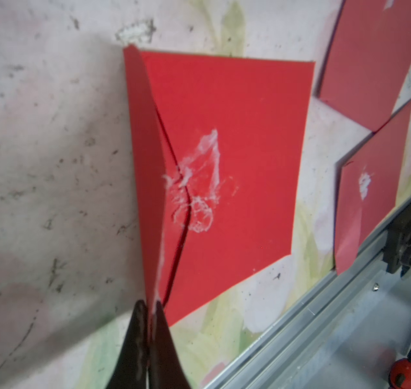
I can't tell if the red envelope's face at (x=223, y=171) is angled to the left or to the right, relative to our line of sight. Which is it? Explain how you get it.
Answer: Normal (right, down, forward): x=0.67, y=0.28, z=-0.69
Result: Right
